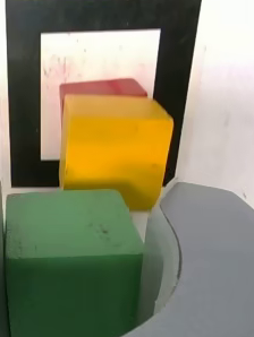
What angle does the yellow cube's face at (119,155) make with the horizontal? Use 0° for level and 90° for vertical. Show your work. Normal (right, down, forward): x=0.18, y=0.24, z=-0.95
Up: x=0.17, y=0.37, z=-0.92
Result: 8°
